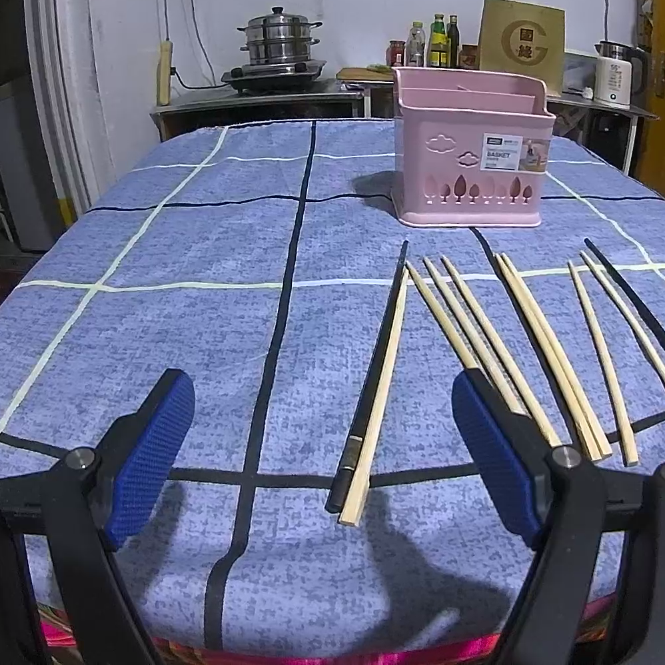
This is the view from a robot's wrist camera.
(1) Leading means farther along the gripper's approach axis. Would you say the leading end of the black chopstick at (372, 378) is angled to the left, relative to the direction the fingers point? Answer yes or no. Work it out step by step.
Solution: Ends: upper (406, 240); lower (332, 513)
Axis, lower to upper (right, down, forward): (0.26, -0.64, 0.72)
Fingers: (-0.03, -0.42, 0.91)
Result: No
